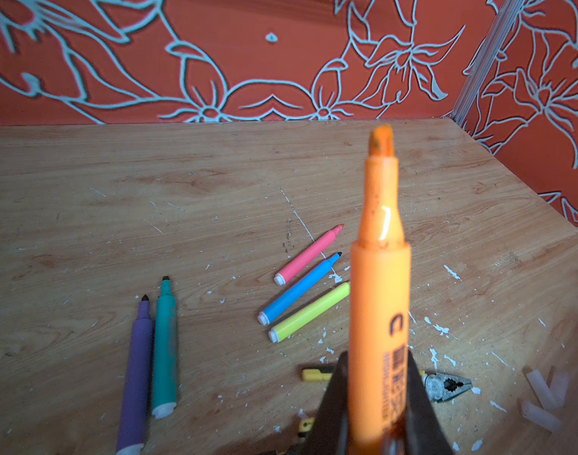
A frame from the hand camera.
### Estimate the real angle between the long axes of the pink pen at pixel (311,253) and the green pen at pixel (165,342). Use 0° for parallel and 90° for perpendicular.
61°

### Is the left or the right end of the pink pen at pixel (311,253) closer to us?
left

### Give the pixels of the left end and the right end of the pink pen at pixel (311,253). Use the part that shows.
(276,283) and (343,225)

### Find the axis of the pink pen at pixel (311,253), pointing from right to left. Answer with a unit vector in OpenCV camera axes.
(-0.73, 0.51, -0.46)

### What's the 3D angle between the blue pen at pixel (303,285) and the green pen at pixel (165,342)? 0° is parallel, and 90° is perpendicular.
64°

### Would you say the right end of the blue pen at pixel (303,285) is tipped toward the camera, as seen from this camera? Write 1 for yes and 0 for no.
0

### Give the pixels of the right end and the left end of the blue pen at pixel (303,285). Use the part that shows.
(341,252) and (260,323)

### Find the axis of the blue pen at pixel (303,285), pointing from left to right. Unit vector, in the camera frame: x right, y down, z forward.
(0.76, -0.47, 0.44)

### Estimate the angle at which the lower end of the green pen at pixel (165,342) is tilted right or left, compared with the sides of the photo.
1° left

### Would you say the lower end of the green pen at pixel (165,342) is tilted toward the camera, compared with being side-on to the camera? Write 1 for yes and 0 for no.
1

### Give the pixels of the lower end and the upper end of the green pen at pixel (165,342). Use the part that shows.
(163,417) and (166,276)

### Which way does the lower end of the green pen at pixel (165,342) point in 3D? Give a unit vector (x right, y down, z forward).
(0.25, 0.72, -0.65)

